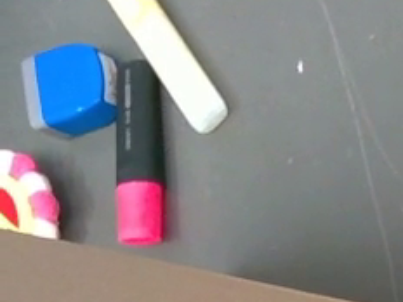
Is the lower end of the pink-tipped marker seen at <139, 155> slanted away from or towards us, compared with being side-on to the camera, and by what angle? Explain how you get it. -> Ends: lower <141, 245>; upper <136, 59>
Axis, upper to lower (right, down, forward): (-0.04, 0.93, -0.37)
Result: towards by 21 degrees
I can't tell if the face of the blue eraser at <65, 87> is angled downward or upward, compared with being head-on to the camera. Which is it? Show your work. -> Normal (right, down, forward): (-0.60, -0.27, -0.75)
Result: up
